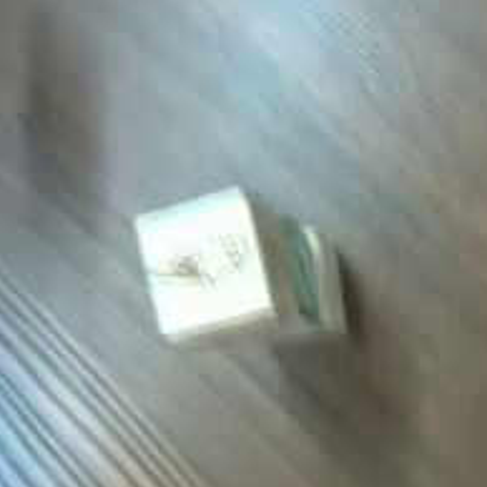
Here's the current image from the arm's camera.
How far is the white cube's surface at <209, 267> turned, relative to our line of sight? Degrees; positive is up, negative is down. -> 4
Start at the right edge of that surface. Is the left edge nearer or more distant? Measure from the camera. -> More distant.
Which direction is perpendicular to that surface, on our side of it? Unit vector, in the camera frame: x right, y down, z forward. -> [-0.28, -0.09, -0.96]
